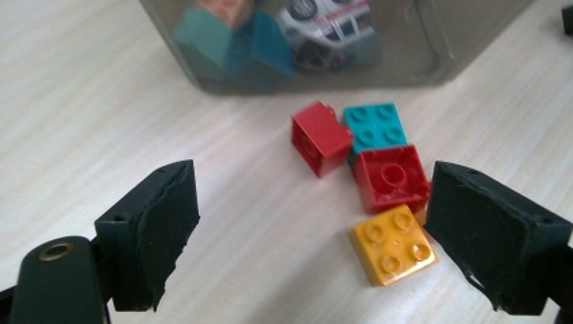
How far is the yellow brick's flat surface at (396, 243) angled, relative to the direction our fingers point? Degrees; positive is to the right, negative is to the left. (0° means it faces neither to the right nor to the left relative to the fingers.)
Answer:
-6
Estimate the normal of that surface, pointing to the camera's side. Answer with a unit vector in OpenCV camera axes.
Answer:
(-0.08, -0.35, -0.93)
